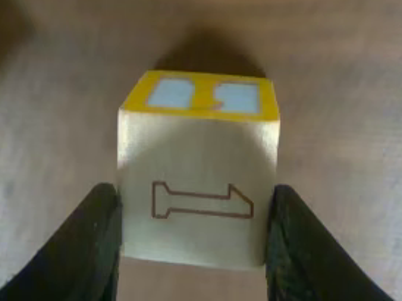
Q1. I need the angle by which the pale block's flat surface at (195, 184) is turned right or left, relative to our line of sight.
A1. 6 degrees left

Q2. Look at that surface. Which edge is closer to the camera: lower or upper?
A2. upper

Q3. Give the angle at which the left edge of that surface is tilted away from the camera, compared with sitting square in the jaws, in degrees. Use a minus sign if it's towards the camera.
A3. 5

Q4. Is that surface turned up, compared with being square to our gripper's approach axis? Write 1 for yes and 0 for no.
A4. 1

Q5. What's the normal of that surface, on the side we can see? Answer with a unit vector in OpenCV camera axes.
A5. (-0.08, 0.31, -0.95)

